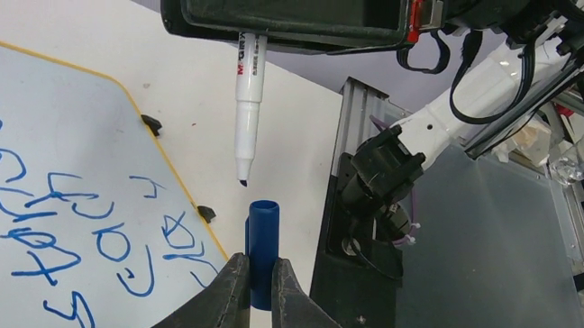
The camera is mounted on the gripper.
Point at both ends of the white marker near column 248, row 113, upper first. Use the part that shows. column 254, row 33 and column 242, row 185
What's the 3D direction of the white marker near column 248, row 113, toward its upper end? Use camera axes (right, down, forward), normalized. [0.12, -0.97, -0.21]
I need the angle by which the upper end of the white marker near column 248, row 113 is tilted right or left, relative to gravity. left by 21°
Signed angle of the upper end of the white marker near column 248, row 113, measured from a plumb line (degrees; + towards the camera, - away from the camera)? -36
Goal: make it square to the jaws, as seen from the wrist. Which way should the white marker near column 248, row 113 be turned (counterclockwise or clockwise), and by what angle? turn it counterclockwise by 7°
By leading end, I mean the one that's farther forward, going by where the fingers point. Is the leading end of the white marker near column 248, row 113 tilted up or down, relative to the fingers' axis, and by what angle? up by 60°
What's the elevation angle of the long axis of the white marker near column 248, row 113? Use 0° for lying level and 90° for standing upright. 51°
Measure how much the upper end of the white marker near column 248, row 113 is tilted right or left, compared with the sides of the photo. right by 5°
